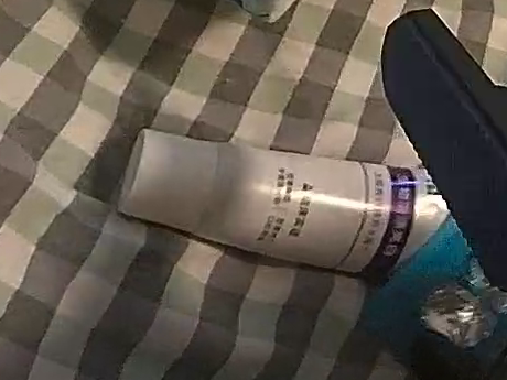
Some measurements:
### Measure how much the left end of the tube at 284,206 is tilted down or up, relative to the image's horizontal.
up by 11 degrees

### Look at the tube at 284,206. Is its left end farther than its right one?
no

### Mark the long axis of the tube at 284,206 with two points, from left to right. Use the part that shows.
126,169 and 443,230

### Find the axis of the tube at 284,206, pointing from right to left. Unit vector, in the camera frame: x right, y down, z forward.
[-0.94, -0.24, -0.26]

